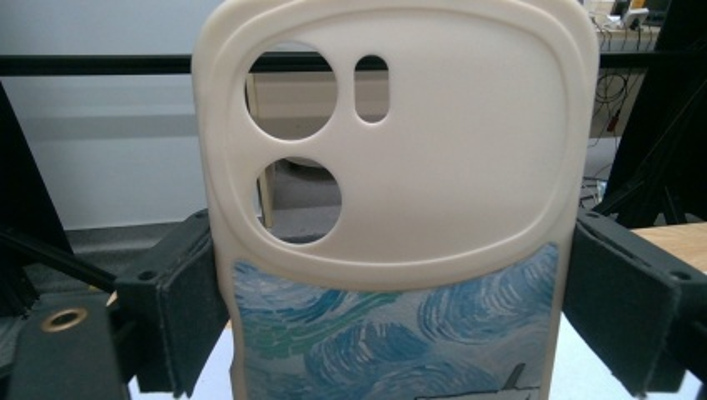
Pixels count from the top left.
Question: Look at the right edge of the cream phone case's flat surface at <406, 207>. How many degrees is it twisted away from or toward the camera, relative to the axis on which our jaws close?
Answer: Away from the camera by 2°.

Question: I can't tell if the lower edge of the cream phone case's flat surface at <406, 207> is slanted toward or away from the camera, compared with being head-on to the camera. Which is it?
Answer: Away from the camera.

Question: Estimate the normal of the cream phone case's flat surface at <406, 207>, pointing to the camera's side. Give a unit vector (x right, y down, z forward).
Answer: (0.04, 0.22, -0.97)

